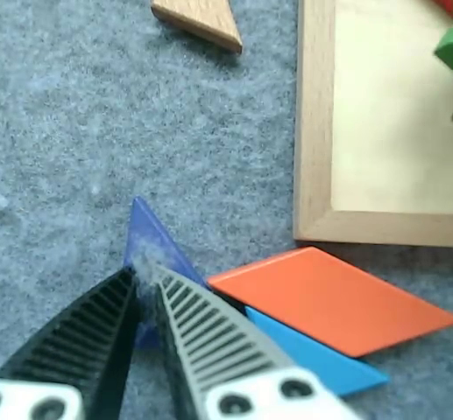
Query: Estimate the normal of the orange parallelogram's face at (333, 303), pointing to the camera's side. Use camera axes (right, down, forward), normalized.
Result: (0.07, -0.05, -1.00)
